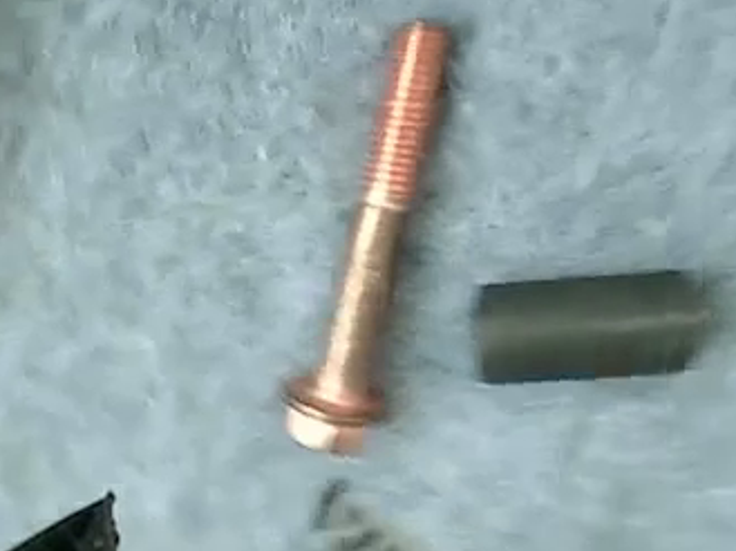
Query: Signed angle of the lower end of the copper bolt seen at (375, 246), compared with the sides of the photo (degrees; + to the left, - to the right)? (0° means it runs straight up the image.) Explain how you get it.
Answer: Ends: lower (325, 452); upper (430, 24)
Result: 14
